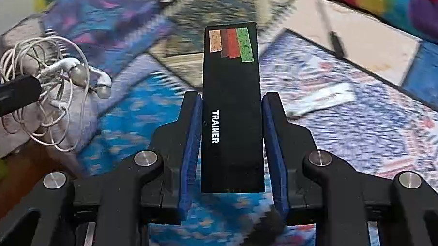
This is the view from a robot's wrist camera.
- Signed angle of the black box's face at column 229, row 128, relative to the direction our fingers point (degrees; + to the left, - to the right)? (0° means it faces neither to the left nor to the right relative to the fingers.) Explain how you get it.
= Normal (right, down, forward): (-0.11, -0.17, -0.98)
Fingers: (0.02, -0.54, 0.84)
Result: 7
